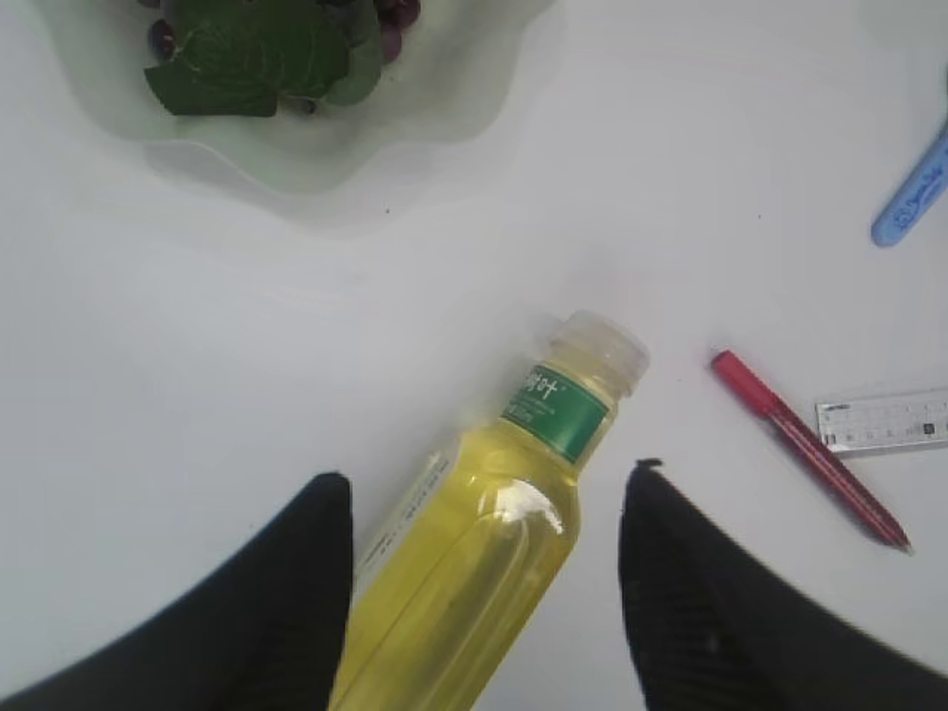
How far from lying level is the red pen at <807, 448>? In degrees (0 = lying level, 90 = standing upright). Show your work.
Ends: lower <908, 555>; upper <718, 354>
Axis, upper to lower (right, down, forward): (0.69, 0.72, 0.07)
Up: (0.15, -0.05, -0.99)
Result: 0°.
